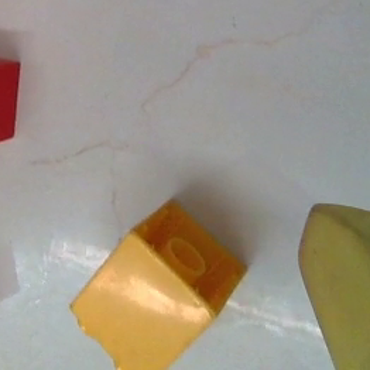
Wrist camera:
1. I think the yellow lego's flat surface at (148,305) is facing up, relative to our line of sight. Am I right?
No.
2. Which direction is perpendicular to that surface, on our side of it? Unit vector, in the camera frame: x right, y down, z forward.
x=-0.33, y=0.25, z=-0.91
